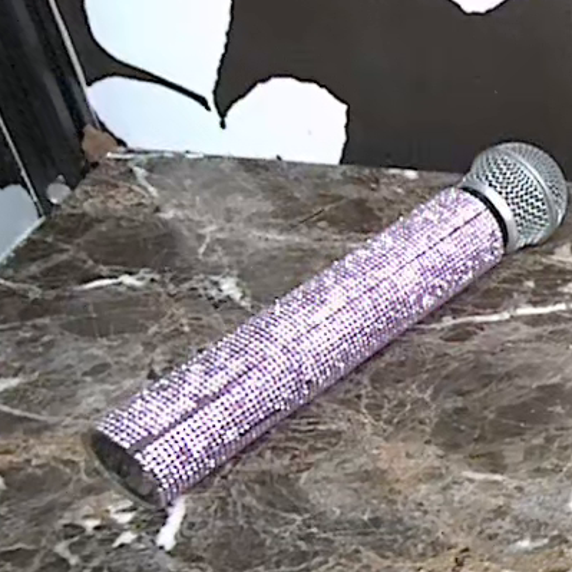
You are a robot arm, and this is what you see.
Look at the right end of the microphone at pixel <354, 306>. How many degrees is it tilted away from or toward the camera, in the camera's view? 29 degrees away from the camera
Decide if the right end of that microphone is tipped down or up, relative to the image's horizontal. up
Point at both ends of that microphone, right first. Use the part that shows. <556, 163> and <115, 477>
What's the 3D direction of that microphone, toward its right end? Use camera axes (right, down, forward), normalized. x=0.73, y=-0.53, z=0.44
